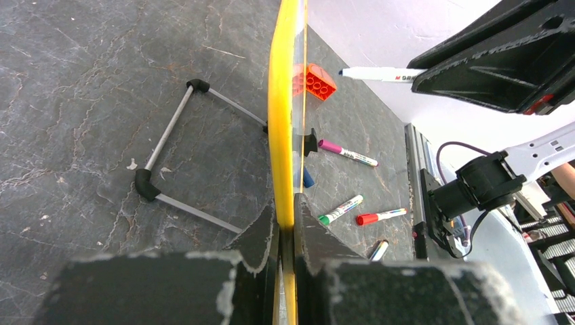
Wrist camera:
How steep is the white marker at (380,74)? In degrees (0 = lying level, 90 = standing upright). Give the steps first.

Ends: left (339,72); right (424,76)
Axis, right to left (right, down, forward): [-1.00, -0.03, -0.05]
Up: [0.62, -0.52, -0.59]
Result: 35°

